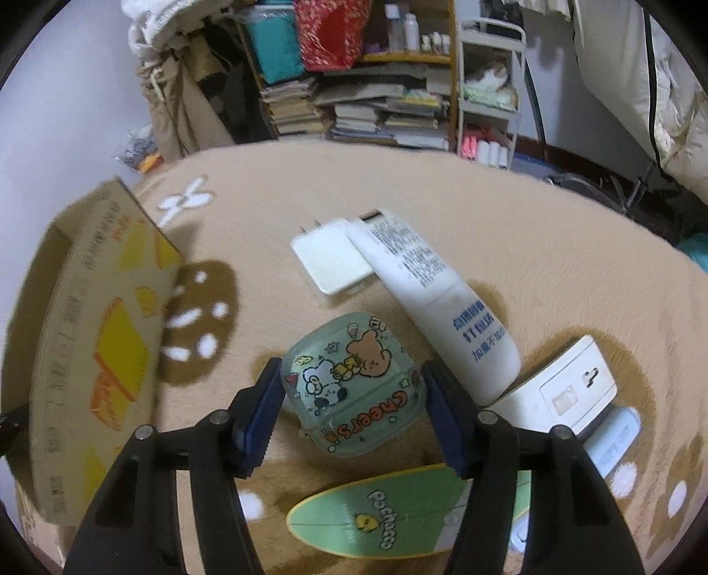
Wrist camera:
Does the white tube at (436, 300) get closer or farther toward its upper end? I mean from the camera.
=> farther
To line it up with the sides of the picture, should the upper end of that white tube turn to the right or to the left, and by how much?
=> turn it 38° to the right
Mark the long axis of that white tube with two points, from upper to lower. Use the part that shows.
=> (362, 211) and (503, 394)
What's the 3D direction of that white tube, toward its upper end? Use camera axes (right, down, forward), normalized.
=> x=-0.52, y=-0.75, z=0.40
